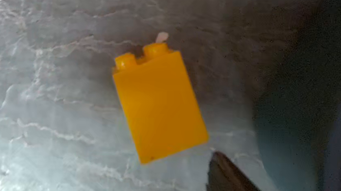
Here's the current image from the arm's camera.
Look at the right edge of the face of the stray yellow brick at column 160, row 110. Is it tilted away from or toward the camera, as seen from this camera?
Away from the camera.
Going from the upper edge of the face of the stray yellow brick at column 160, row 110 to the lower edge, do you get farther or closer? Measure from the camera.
Farther.
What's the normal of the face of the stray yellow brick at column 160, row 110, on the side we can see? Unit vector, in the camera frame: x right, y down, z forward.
[0.21, 0.18, -0.96]
